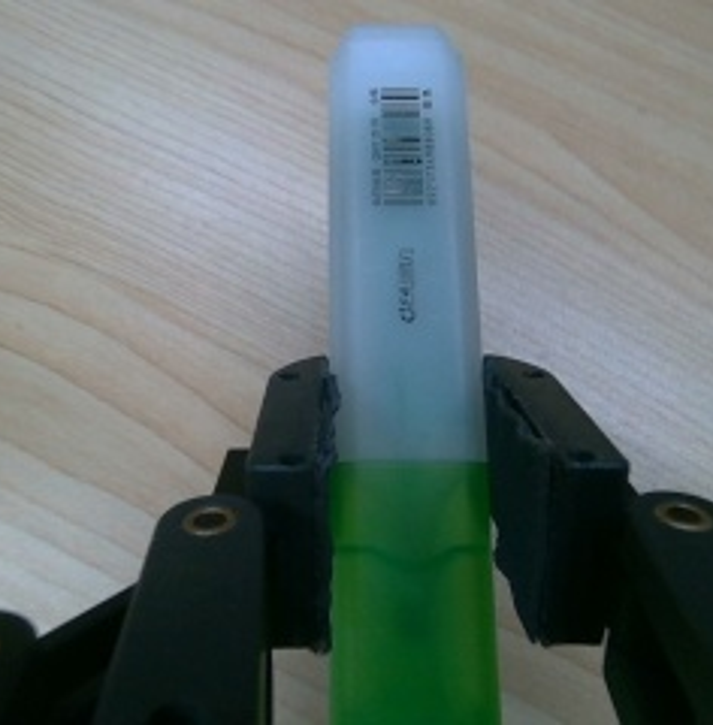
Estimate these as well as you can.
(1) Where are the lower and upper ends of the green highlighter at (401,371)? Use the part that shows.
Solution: (422,724) and (380,26)
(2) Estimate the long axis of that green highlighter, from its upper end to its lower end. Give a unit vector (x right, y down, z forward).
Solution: x=0.04, y=0.97, z=-0.25
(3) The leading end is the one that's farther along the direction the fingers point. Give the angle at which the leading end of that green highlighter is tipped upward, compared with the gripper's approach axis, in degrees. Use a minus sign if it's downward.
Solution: 58
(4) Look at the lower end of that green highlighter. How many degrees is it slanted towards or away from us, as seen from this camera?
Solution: towards us by 17 deg
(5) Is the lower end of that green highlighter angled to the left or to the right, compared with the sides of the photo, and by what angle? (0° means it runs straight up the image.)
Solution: to the right by 3 deg
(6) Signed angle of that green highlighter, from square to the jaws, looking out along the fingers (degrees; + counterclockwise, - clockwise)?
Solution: 3
